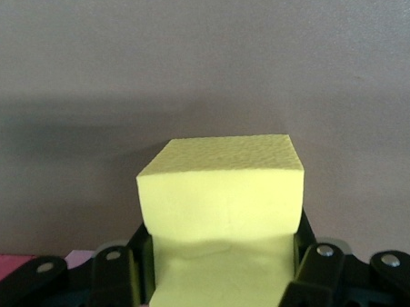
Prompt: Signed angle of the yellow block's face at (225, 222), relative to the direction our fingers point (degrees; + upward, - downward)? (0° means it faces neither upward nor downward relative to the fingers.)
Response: -1

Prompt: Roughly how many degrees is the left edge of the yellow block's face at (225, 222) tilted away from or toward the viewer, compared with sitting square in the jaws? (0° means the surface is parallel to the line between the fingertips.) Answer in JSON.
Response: {"direction": "toward", "degrees": 1}

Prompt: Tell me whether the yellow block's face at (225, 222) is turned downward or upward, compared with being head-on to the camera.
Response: Down.

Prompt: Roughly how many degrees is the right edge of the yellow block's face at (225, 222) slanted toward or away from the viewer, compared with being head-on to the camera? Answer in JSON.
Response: {"direction": "toward", "degrees": 3}

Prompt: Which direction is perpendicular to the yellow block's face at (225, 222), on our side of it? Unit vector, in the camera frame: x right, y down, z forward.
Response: x=-0.10, y=0.30, z=-0.95

